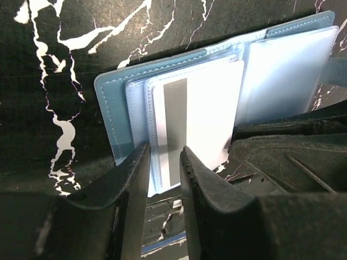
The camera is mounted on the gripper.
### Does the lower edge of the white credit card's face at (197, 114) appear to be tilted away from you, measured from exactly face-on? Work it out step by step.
Normal (right, down, forward): (0.47, 0.59, -0.66)
Result: yes

